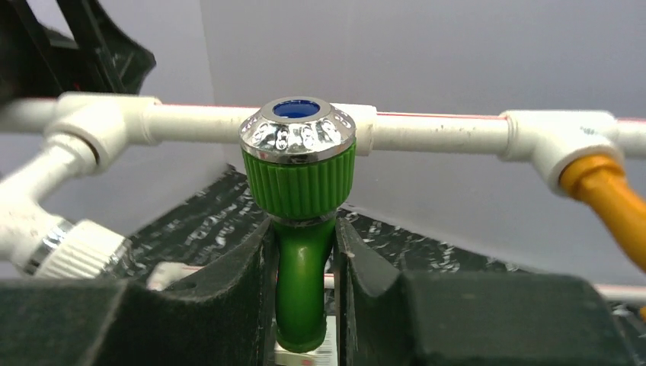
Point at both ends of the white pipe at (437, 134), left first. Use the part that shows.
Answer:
(373, 131) and (508, 137)
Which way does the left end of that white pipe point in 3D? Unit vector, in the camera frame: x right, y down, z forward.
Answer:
x=-1.00, y=-0.05, z=0.04
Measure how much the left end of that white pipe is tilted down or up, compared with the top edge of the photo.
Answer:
Up by 3°
